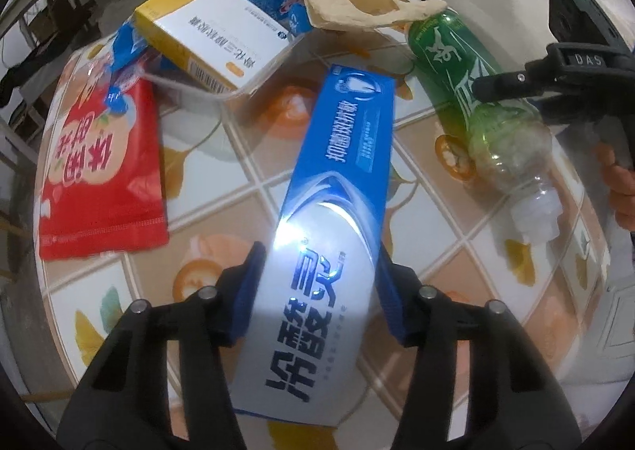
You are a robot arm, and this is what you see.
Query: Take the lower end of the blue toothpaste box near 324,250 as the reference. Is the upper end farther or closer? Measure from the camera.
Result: Farther.
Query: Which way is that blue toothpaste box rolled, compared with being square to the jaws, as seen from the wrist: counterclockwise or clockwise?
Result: CW.
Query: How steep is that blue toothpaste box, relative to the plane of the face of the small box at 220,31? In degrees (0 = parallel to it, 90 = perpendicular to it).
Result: 9 deg.
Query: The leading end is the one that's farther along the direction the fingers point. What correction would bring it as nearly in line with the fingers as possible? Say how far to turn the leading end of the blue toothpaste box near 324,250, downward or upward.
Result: Turn it down by 48 deg.
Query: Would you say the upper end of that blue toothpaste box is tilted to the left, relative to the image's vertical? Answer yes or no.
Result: No.
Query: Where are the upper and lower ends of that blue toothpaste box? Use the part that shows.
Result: 368,71 and 273,422
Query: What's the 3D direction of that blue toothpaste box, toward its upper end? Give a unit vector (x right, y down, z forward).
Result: (0.26, -0.92, 0.30)
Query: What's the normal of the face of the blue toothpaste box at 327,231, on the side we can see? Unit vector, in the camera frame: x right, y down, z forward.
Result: (0.09, -0.28, -0.96)
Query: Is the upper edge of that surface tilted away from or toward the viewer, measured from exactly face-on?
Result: Away.
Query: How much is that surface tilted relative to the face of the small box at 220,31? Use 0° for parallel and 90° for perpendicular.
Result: 31 deg.
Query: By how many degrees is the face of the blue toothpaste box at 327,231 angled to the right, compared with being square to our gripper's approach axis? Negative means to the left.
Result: 6
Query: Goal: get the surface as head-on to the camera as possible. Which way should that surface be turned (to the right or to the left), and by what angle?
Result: Turn it left by 7 deg.
